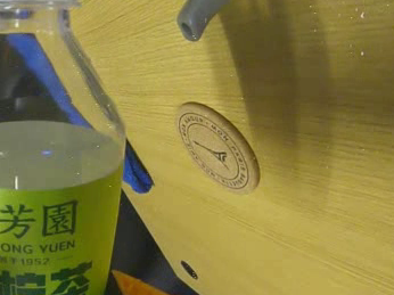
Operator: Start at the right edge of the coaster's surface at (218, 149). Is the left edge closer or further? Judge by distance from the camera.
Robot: further
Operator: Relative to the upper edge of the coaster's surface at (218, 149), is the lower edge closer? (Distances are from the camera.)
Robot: no
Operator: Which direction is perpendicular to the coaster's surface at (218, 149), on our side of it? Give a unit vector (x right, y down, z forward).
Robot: (-0.65, 0.63, -0.43)
